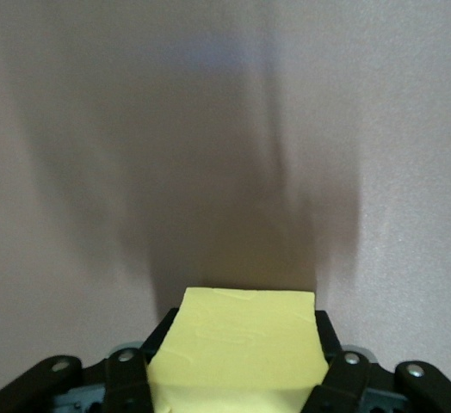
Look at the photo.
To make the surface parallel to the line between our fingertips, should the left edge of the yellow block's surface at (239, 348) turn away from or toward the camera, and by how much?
turn it away from the camera by 3°
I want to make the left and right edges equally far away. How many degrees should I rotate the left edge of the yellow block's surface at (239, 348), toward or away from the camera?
turn it toward the camera by 1°
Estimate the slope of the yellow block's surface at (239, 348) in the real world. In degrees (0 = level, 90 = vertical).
87°
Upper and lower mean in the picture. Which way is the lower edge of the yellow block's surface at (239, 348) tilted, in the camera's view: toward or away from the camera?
toward the camera
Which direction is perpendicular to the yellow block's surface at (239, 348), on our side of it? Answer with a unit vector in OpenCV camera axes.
(-0.01, -0.94, -0.33)
